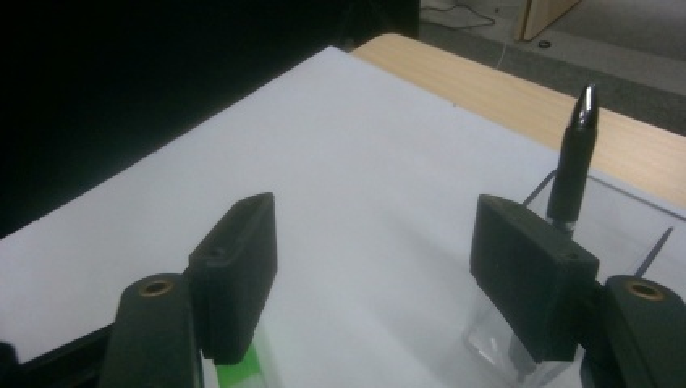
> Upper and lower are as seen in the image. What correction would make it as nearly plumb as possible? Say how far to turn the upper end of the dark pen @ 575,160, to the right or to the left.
Turn it right by 13°
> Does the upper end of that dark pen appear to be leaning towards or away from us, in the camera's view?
Towards
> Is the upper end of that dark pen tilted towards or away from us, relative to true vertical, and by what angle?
Away by 29°
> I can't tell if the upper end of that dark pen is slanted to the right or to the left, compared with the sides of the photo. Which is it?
Right
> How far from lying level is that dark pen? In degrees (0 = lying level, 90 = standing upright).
59°
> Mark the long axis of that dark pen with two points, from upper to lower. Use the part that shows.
591,84 and 559,231
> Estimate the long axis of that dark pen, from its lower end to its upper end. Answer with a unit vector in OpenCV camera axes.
(-0.02, -0.93, -0.36)
